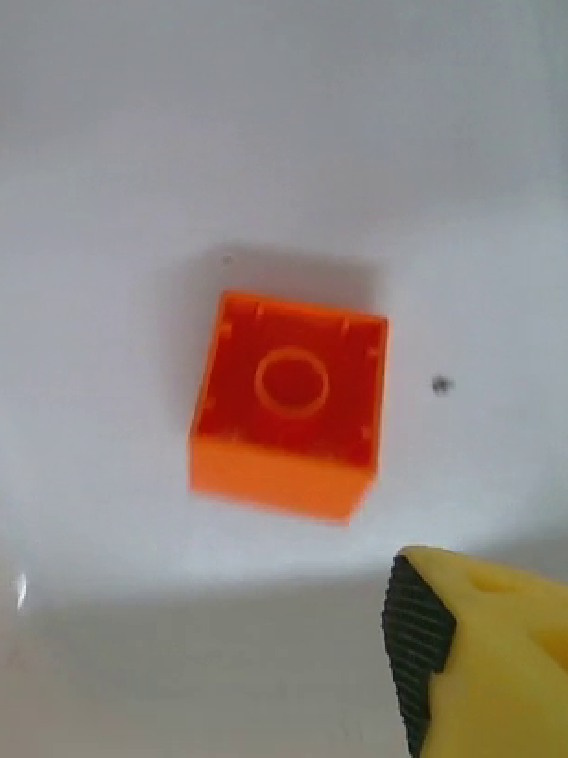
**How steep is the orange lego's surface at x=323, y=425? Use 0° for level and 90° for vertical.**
43 deg.

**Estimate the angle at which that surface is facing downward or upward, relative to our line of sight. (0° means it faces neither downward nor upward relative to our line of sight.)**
21 deg upward.

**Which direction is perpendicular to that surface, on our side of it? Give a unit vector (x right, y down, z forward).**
x=0.04, y=-0.42, z=-0.91

